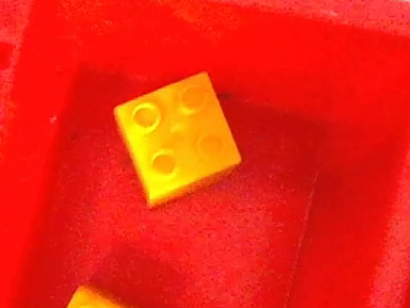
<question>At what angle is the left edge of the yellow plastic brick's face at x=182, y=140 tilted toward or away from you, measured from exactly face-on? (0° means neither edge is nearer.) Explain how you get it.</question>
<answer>Normal (right, down, forward): (0.10, -0.14, -0.98)
Result: 4° toward</answer>
